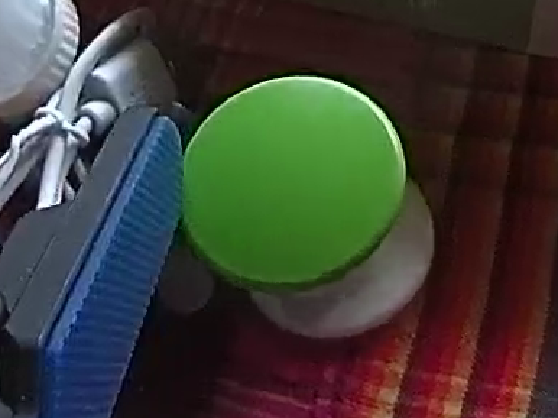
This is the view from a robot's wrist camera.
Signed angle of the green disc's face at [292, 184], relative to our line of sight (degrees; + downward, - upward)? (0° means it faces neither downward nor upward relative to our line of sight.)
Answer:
-20
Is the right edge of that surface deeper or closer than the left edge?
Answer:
closer
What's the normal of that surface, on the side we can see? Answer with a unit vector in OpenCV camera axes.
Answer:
x=-0.21, y=-0.30, z=-0.93
